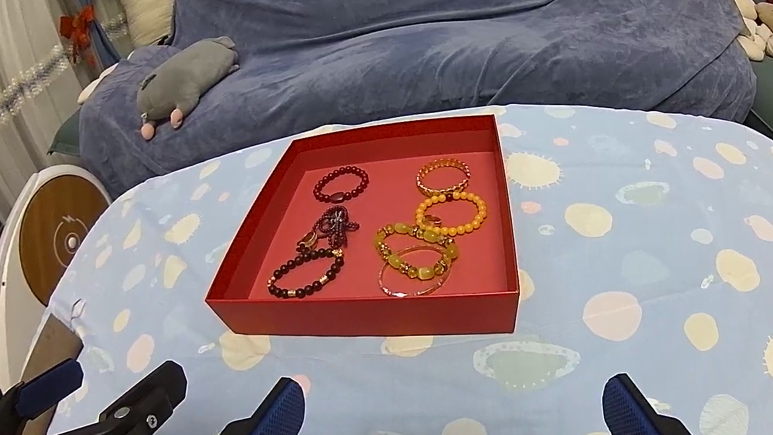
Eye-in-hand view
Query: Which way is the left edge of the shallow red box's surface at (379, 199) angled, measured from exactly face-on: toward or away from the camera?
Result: away
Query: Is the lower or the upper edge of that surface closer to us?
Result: lower
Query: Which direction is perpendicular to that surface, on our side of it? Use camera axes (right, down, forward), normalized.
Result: [-0.23, -0.72, -0.65]
